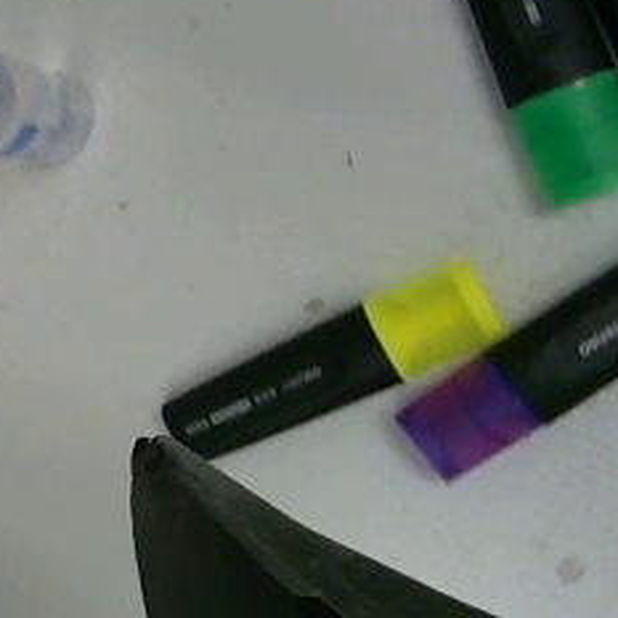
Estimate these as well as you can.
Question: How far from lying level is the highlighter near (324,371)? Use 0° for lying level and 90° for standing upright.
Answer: 1°

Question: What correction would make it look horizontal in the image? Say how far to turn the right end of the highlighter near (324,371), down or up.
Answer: Turn it down by 24°

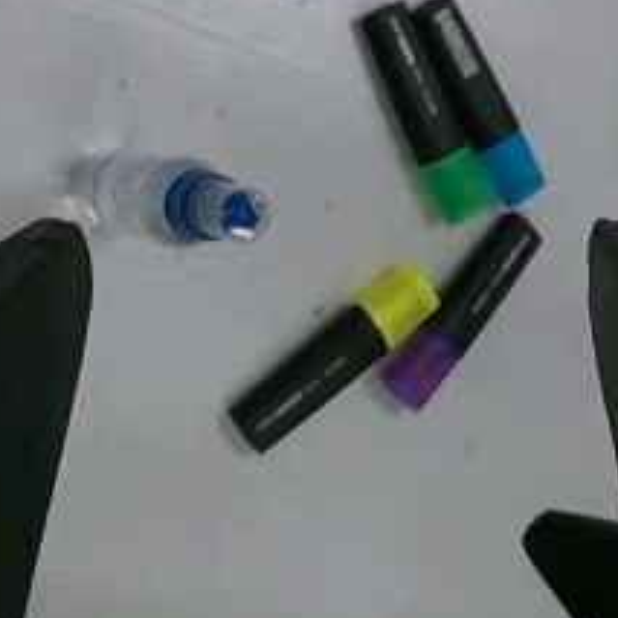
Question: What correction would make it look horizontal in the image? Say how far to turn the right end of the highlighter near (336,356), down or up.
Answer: Turn it down by 39°

